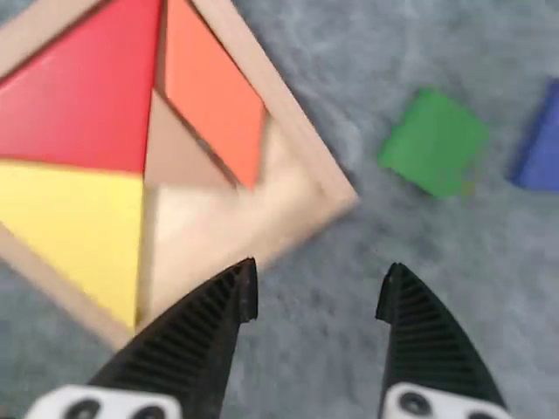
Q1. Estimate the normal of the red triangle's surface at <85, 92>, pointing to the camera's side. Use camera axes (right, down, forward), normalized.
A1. [0.17, 0.34, -0.93]

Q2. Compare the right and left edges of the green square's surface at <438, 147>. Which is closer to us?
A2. The left edge

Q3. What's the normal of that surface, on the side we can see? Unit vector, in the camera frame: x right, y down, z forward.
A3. [0.18, 0.31, -0.93]

